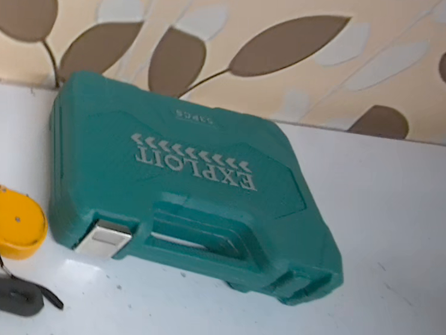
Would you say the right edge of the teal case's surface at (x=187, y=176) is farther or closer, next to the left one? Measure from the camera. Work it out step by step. Normal (right, down, forward): x=0.58, y=-0.62, z=-0.53
Result: Farther
